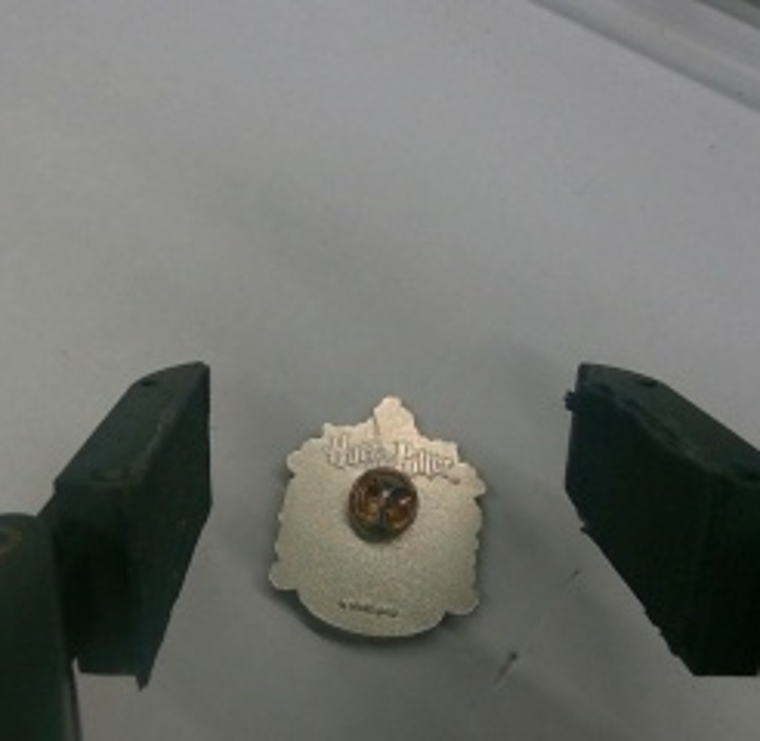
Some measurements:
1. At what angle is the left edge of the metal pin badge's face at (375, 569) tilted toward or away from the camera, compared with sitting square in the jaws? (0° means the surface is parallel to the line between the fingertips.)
0 deg
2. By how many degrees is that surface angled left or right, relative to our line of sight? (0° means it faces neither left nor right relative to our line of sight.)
right by 4 deg
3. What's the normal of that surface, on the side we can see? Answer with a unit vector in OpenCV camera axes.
x=0.07, y=-0.38, z=-0.92
